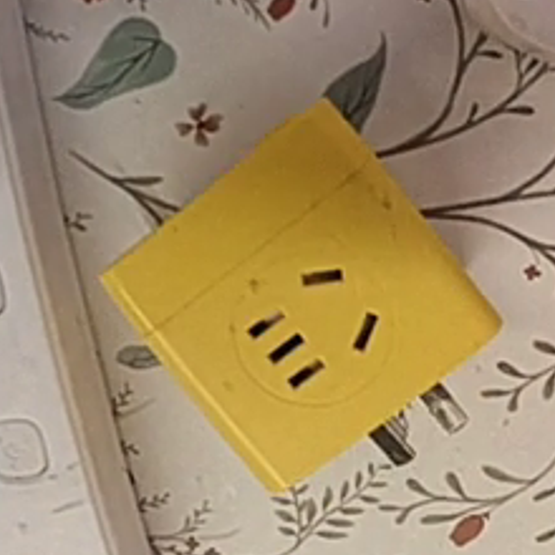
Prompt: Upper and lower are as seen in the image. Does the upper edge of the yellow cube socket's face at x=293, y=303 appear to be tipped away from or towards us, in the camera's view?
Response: towards

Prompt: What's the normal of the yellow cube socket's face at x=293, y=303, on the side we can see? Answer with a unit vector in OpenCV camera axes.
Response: [-0.07, 0.14, -0.99]

